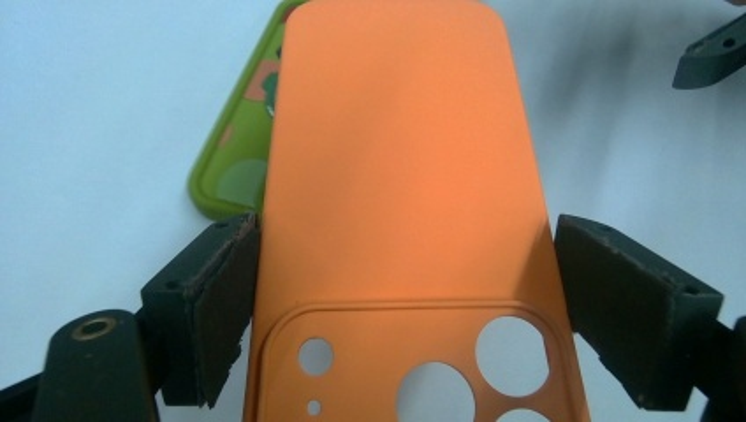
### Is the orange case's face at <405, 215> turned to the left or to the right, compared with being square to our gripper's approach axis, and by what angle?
to the right by 2 deg

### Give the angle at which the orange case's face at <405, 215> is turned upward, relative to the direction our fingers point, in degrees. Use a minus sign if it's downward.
42

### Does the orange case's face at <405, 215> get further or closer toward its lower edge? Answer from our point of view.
closer

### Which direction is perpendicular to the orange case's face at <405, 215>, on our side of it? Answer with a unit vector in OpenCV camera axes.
[0.02, -0.41, -0.91]

